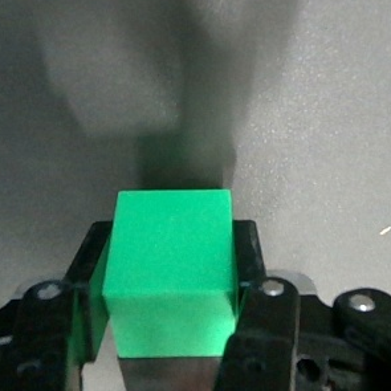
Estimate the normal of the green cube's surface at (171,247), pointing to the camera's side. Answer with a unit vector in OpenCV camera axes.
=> (-0.04, -0.66, -0.75)
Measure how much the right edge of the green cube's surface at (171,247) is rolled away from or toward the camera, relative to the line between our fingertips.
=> 1 deg toward.
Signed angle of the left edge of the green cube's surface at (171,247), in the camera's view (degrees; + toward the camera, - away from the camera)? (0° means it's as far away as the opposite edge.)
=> -5
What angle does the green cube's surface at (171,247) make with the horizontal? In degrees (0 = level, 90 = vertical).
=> 87 deg.
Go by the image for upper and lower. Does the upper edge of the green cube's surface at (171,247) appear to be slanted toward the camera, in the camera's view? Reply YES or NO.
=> NO
